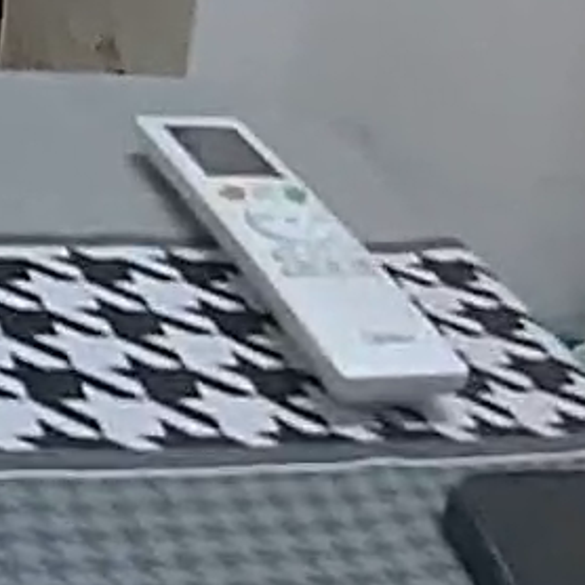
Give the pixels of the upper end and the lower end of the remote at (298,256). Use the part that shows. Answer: (149,102) and (439,417)
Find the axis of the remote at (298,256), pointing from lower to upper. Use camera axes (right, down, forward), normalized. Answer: [-0.45, -0.49, 0.74]
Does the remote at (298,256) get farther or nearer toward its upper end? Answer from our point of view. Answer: Farther.
